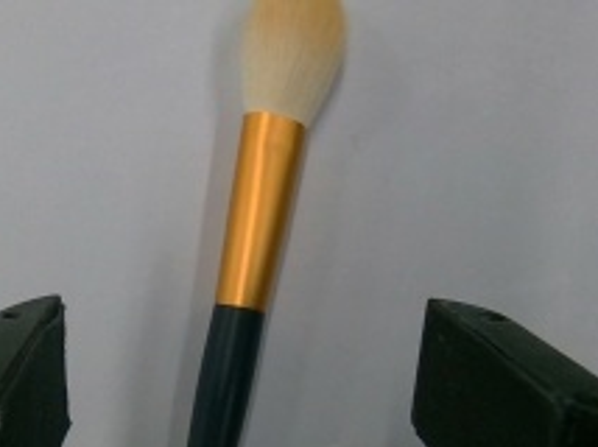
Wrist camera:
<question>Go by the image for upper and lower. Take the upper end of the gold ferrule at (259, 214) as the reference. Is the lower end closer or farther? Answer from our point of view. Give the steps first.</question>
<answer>Ends: lower (241, 307); upper (279, 114)
Axis, upper to lower (right, down, forward): x=-0.17, y=0.96, z=-0.21
Result: closer</answer>
